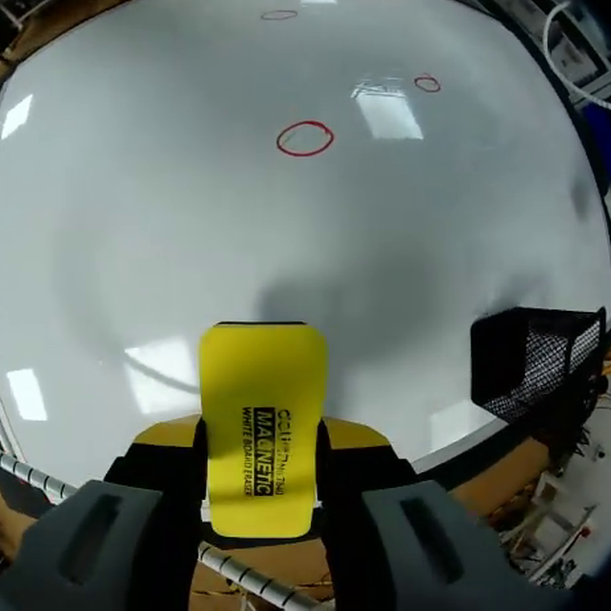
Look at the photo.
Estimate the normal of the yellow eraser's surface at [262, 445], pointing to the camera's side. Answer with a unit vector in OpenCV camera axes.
[0.15, -0.02, -0.99]
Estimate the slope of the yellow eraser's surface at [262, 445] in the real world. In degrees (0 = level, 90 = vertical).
3°
